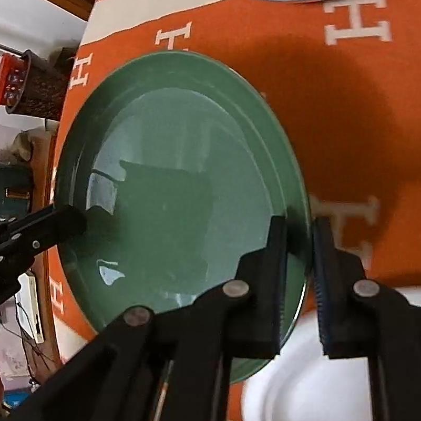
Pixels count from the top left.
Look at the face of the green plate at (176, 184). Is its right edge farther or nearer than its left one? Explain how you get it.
Normal (right, down, forward): [-0.58, 0.09, -0.81]
Result: nearer
